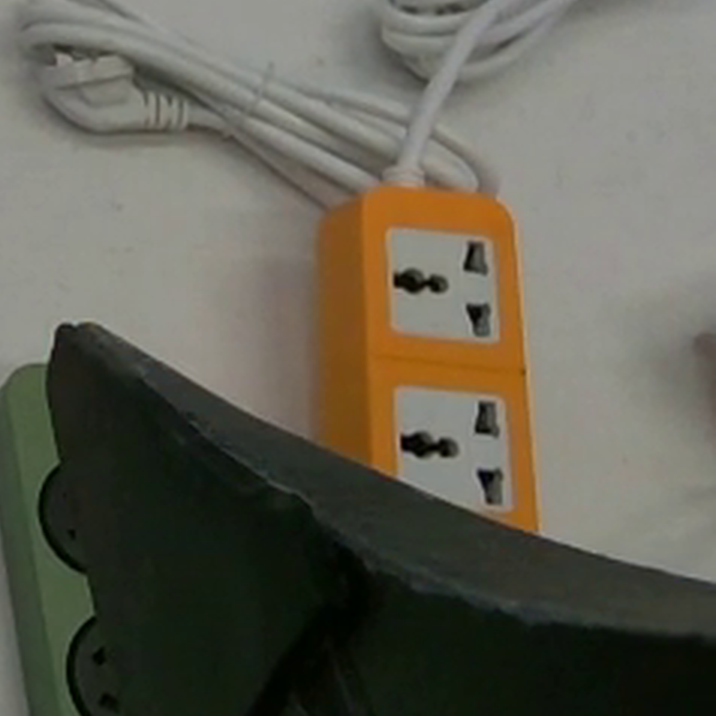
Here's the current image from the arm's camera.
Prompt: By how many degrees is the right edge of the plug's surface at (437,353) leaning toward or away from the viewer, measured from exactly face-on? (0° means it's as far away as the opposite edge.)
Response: Away from the viewer by 30°.

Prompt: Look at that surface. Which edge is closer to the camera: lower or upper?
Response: The lower edge.

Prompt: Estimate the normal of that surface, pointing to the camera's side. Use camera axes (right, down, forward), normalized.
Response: (0.45, -0.18, -0.87)

